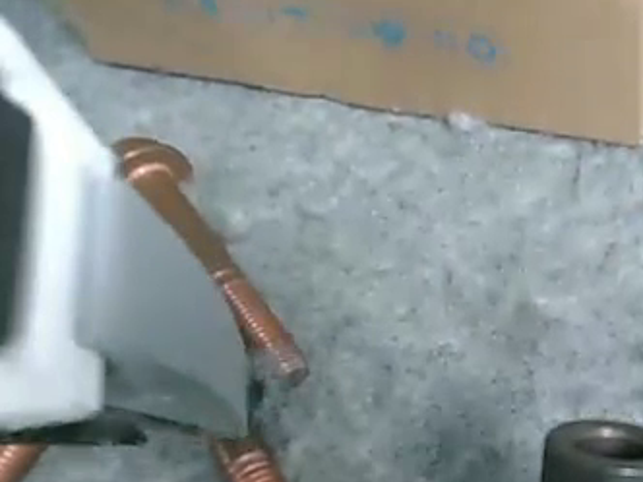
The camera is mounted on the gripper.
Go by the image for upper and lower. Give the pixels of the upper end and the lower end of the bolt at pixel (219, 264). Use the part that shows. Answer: (129, 136) and (301, 380)
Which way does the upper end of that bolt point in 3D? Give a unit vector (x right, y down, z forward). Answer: (-0.46, -0.65, 0.60)
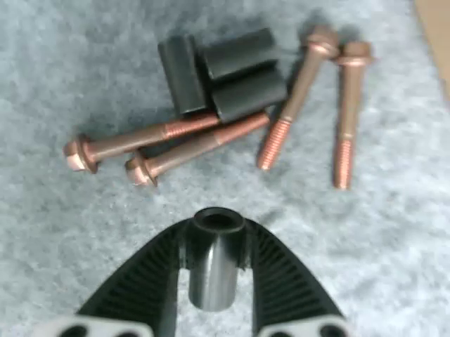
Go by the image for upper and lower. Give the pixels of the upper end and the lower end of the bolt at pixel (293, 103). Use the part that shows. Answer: (329, 28) and (261, 169)
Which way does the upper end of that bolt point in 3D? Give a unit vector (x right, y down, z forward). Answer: (0.41, -0.89, -0.19)
